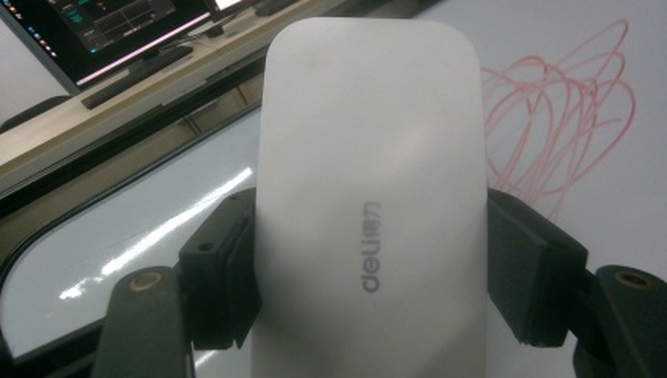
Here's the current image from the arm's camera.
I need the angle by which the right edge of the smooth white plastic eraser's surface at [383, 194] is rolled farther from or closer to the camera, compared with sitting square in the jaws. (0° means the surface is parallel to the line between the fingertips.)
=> 1° closer.
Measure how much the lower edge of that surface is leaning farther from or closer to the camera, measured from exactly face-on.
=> 5° closer.
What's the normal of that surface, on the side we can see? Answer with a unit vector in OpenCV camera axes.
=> [-0.01, -0.10, -0.99]
